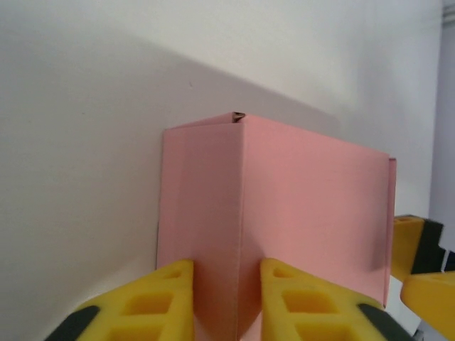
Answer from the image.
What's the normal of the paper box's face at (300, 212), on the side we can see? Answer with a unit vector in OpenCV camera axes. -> (0.71, 0.00, -0.71)
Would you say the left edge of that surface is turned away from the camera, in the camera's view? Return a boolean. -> False
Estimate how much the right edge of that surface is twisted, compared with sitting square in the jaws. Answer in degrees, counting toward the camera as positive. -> -46
